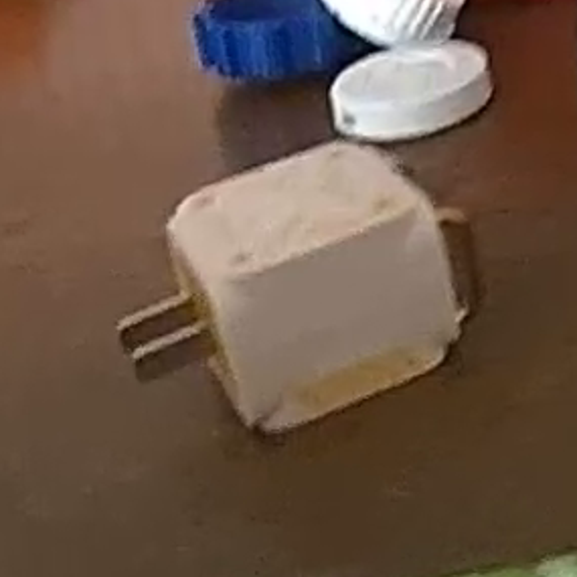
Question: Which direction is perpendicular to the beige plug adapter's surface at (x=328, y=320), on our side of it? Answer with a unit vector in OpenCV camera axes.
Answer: [0.28, 0.38, -0.89]

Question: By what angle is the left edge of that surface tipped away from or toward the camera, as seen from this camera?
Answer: Toward the camera by 19 degrees

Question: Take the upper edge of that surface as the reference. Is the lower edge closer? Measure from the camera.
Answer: No

